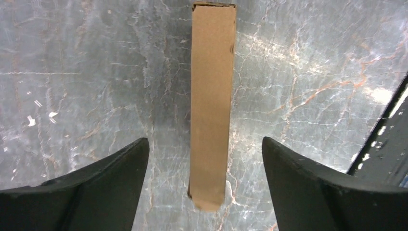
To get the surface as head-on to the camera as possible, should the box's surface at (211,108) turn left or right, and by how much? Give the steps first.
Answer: Normal (right, down, forward): x=-0.10, y=0.22, z=-0.97
Result: turn it 4 degrees right
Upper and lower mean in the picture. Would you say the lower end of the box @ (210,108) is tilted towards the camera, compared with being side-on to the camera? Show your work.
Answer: Ends: lower (206,210); upper (213,2)
Axis, upper to lower (right, down, forward): x=-0.03, y=0.97, z=0.23
Result: no
